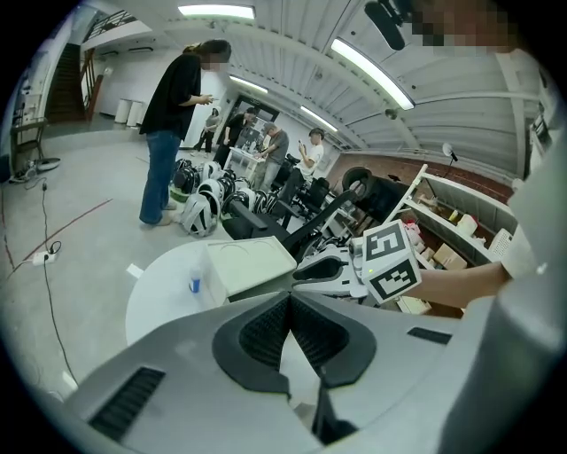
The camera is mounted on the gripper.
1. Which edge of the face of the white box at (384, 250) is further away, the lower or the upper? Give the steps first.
Normal (right, down, forward): (-0.59, -0.77, -0.24)
Result: upper
